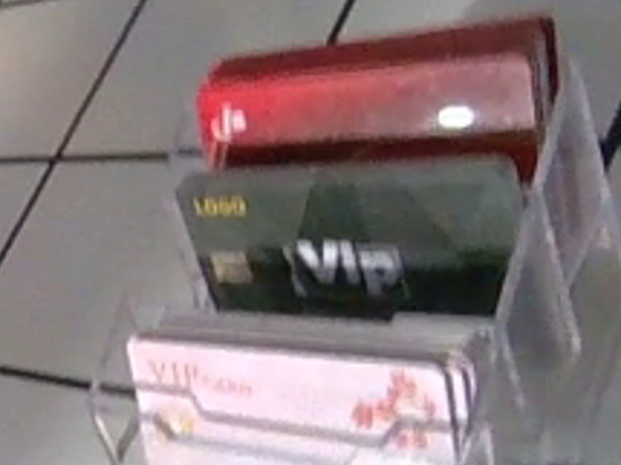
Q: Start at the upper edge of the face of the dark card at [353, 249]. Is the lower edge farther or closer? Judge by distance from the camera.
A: Farther.
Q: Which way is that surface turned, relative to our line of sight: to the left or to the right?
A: Left.
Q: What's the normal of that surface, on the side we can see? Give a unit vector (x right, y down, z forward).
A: x=-0.45, y=0.48, z=-0.75
